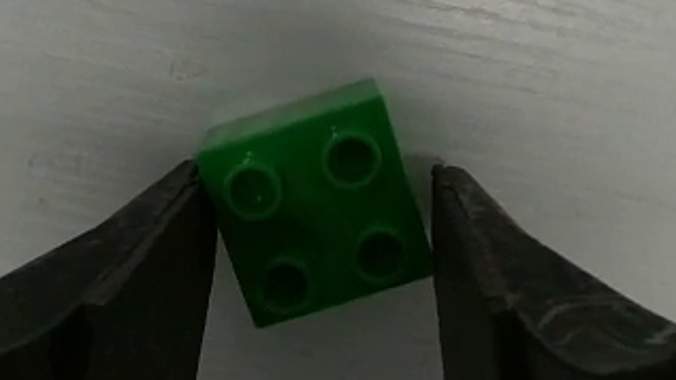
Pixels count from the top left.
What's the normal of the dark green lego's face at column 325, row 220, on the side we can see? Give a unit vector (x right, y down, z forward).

[0.00, 0.29, -0.96]

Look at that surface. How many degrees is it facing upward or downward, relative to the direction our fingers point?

41° upward

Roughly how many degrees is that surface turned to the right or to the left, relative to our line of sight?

1° to the left

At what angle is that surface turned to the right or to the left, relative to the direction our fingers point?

2° to the right

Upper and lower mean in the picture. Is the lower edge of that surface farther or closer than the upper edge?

farther

